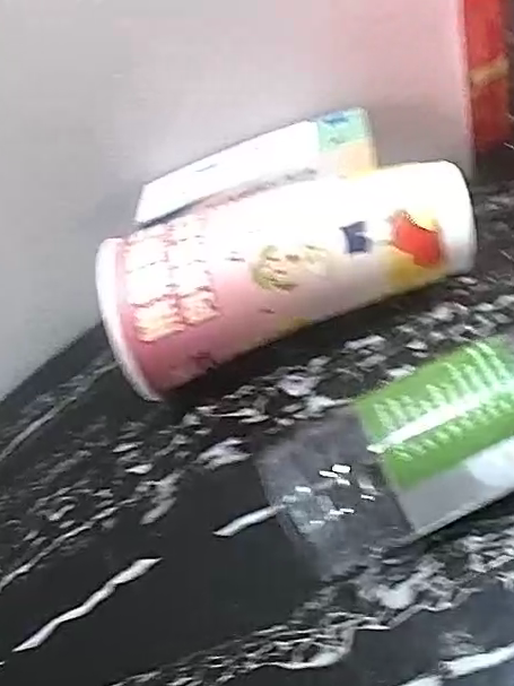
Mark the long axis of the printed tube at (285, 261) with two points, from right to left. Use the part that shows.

(472, 209) and (107, 337)

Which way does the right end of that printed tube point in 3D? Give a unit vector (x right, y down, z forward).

[0.94, -0.33, -0.05]

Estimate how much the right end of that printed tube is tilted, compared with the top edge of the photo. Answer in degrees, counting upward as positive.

19

